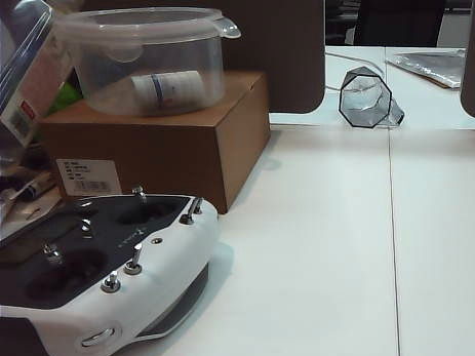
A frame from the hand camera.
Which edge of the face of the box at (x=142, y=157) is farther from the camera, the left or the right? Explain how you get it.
Normal (right, down, forward): [-0.26, 0.41, -0.87]
Result: Left
